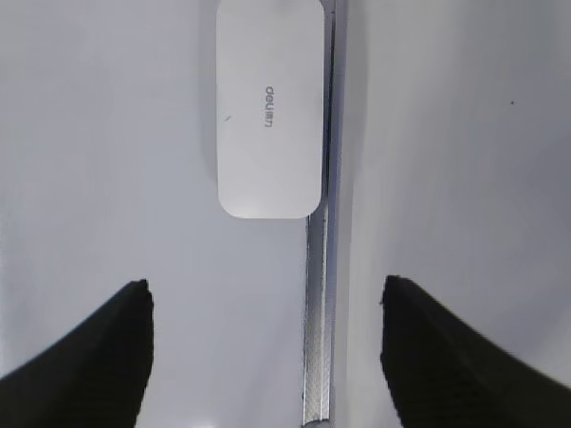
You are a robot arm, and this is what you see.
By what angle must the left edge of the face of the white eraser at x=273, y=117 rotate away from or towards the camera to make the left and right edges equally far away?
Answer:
turn it 3° towards the camera
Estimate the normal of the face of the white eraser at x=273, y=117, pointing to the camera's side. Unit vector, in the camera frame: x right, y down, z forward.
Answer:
x=-0.03, y=0.11, z=-0.99
